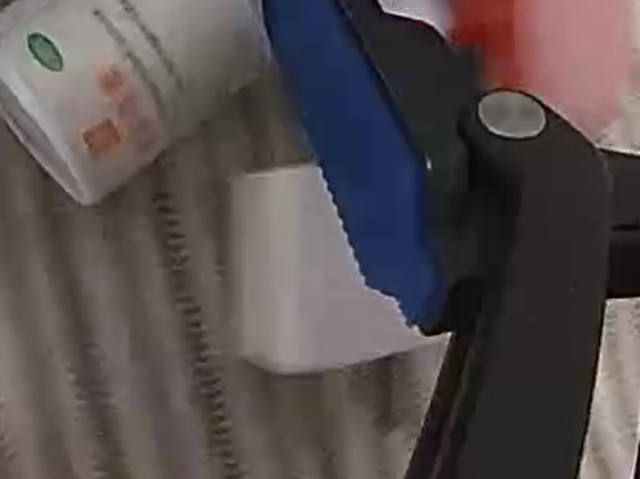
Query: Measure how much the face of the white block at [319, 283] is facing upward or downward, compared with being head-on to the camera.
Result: down by 7°
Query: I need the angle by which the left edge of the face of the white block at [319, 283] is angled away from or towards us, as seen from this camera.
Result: towards by 20°
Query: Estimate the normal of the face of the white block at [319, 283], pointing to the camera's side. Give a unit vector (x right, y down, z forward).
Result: x=0.34, y=0.06, z=-0.94
